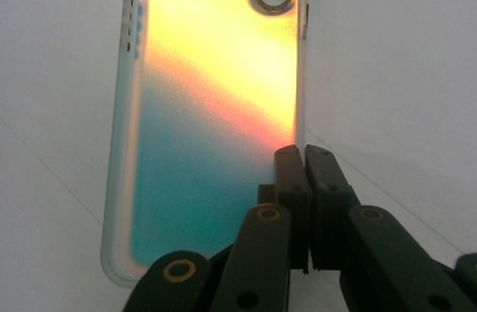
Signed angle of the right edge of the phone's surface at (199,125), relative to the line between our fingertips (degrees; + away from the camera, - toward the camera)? -7
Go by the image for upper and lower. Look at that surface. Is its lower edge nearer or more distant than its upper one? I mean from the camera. Nearer.
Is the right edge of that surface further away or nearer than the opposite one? Nearer.
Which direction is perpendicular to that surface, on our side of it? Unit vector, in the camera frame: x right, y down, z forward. (-0.24, -0.11, -0.96)
